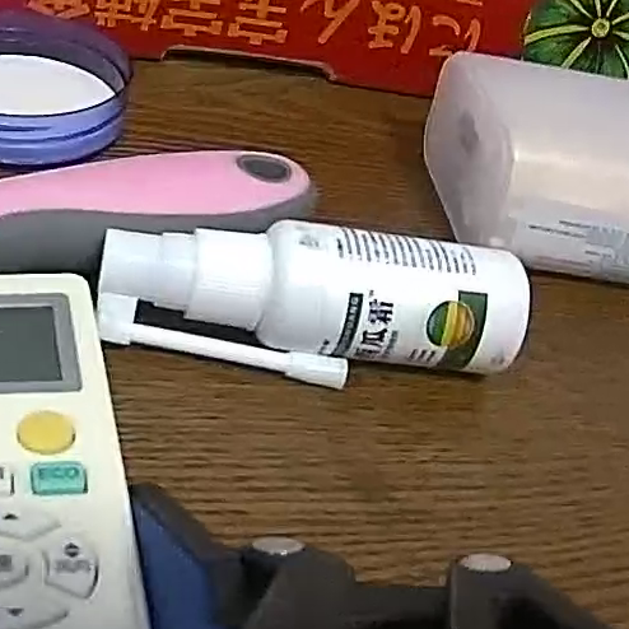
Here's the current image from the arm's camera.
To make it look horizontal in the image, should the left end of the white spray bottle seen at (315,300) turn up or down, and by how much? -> turn it down by 3 deg
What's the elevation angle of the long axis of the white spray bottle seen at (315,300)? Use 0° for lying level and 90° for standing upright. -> 6 deg
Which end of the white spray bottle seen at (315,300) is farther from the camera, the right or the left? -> right
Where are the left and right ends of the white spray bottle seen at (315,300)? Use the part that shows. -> (98,288) and (529,311)
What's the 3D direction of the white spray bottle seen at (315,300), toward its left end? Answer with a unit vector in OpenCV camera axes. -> (-0.98, -0.05, -0.17)
